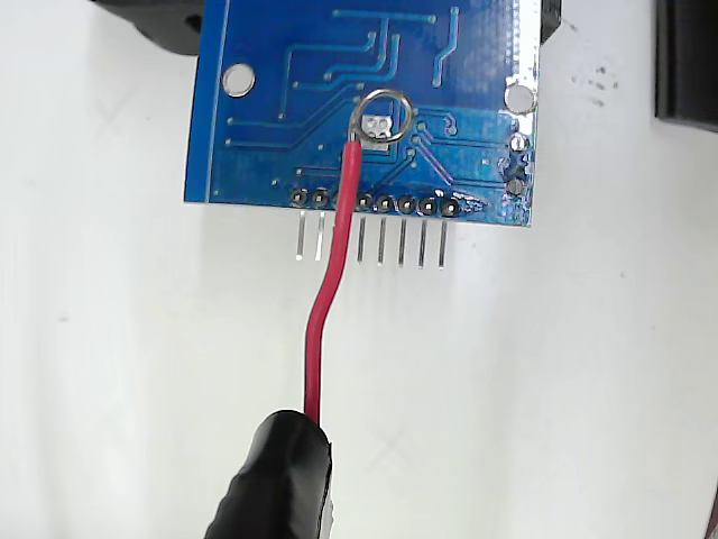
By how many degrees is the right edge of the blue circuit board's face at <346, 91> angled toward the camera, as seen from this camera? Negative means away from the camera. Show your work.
Normal (right, down, forward): [-0.02, 0.08, -1.00]
Result: 2
